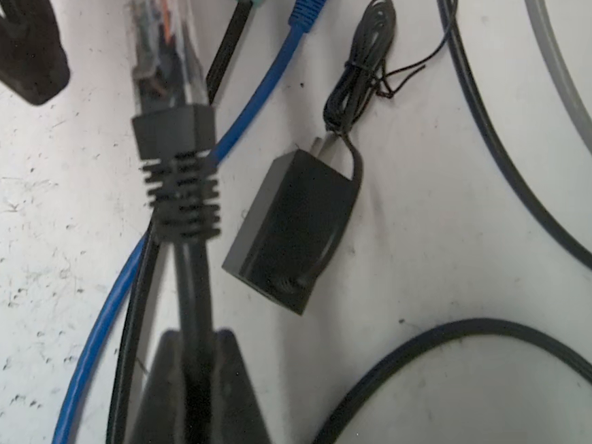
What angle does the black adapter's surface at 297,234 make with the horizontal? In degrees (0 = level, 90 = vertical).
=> 3 degrees
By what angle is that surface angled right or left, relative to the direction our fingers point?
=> right by 8 degrees
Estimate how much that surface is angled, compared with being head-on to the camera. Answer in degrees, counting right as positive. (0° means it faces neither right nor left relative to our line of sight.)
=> 18
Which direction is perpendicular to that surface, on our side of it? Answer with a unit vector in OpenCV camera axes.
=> [0.31, -0.04, -0.95]
